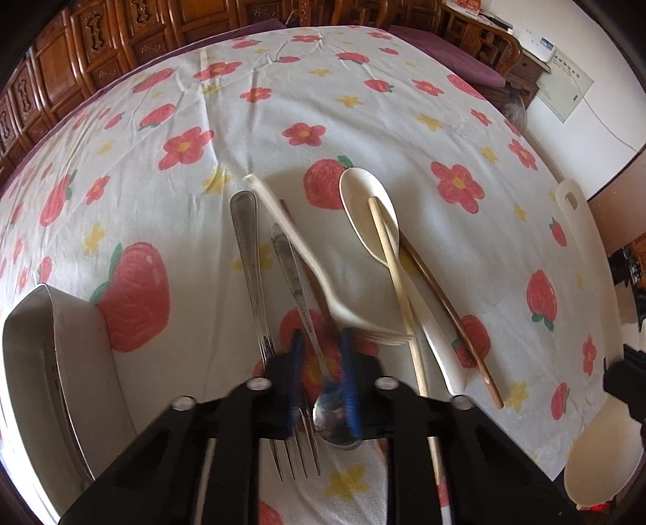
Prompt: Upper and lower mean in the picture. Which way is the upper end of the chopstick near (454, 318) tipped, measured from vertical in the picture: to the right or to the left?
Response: to the left

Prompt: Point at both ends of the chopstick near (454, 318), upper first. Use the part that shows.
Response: (397, 232) and (501, 408)

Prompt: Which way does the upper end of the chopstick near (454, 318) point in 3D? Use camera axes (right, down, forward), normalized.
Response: [-0.52, -0.81, 0.28]

